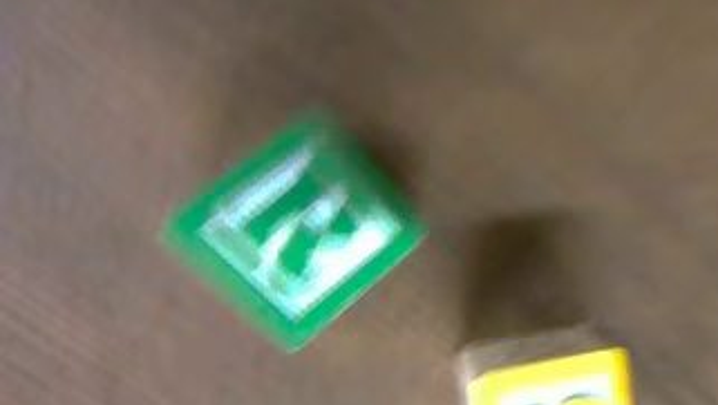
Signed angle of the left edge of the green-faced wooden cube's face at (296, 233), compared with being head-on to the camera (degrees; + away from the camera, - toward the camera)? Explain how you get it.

Normal (right, down, forward): x=-0.03, y=-0.03, z=-1.00
Result: 6

